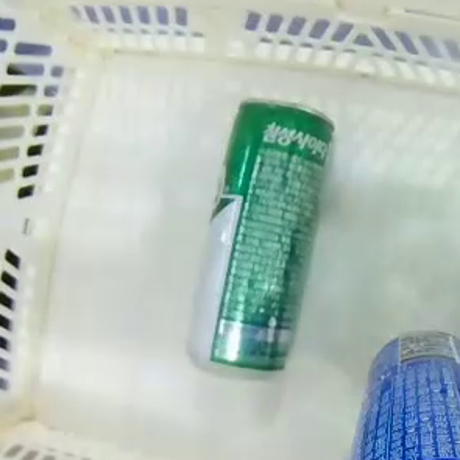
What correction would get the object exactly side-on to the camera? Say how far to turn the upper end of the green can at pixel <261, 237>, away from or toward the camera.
Turn it 3° toward the camera
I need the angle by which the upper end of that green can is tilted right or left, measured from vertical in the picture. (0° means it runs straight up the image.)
11° right
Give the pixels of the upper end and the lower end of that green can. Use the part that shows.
<290, 104> and <238, 371>
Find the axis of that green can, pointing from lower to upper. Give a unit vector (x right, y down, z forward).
x=0.19, y=-0.98, z=0.05
